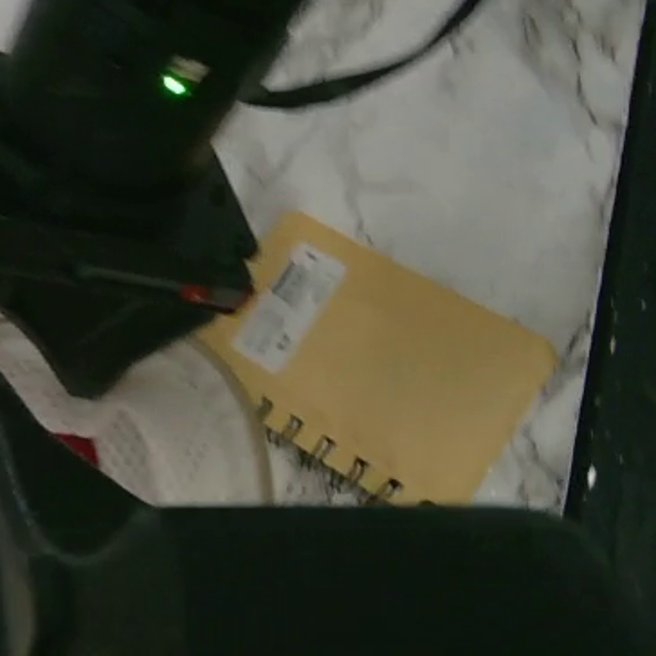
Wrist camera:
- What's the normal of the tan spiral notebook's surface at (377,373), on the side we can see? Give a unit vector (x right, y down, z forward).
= x=0.19, y=-0.23, z=-0.95
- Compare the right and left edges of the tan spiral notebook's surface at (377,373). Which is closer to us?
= Left
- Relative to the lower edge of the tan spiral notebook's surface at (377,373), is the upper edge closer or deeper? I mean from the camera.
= Deeper
